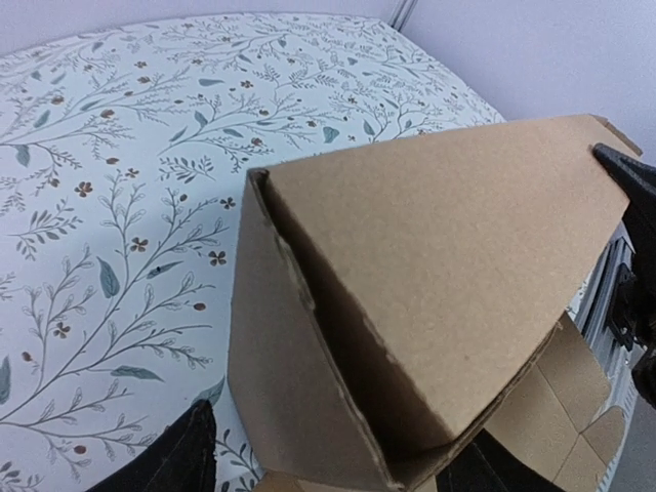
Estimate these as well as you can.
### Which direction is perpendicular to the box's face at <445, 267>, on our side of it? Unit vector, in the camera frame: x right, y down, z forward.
(0.21, -0.63, -0.75)

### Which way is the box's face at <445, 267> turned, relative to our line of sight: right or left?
right

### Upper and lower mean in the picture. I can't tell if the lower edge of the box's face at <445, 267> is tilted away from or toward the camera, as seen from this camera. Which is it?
toward the camera

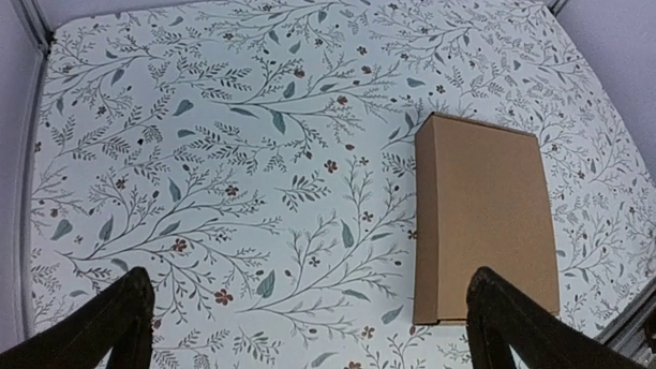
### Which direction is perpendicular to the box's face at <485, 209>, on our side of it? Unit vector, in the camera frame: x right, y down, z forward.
(0.21, -0.36, -0.91)

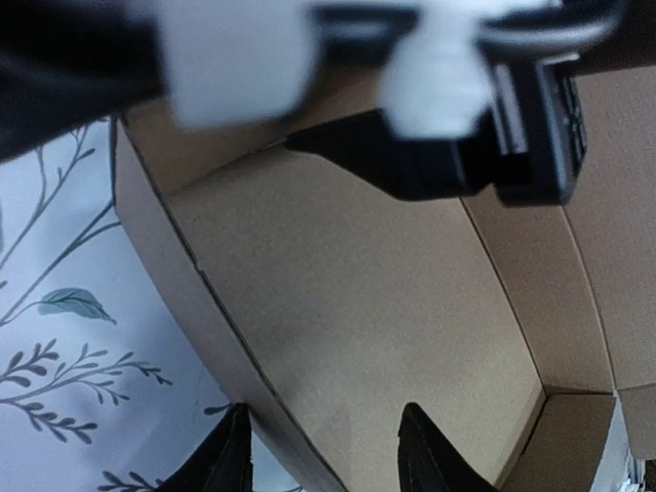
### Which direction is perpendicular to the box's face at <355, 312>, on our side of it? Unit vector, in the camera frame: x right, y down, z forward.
(0.52, -0.24, -0.82)

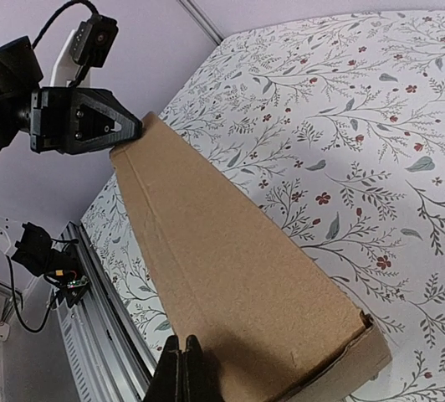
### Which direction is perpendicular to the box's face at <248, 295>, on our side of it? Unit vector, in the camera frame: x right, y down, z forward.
(-0.57, -0.53, -0.63)

